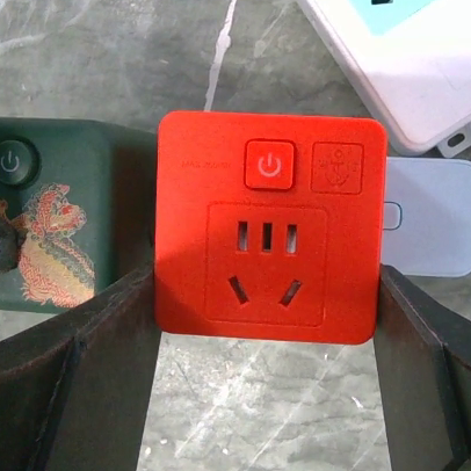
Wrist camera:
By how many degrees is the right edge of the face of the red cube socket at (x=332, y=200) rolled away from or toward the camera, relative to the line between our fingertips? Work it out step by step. Normal (right, down, forward): (-0.17, 0.12, -0.98)
Line between the fingertips: (0.99, 0.00, -0.12)
Result: Toward by 3 degrees.
